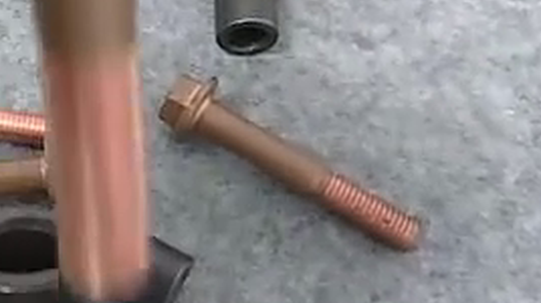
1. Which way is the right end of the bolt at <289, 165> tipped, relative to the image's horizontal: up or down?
down
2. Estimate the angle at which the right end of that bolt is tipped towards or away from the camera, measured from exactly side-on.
away by 3°
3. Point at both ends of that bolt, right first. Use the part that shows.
<418, 242> and <167, 92>
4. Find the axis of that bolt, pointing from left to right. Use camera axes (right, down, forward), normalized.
x=0.85, y=0.52, z=0.02
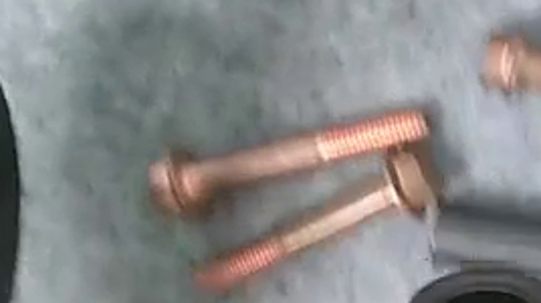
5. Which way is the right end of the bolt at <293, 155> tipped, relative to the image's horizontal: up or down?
up
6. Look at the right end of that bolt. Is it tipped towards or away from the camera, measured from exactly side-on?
towards
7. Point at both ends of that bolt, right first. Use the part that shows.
<426, 120> and <151, 193>
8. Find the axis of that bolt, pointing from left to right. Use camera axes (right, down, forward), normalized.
x=0.92, y=-0.27, z=-0.28
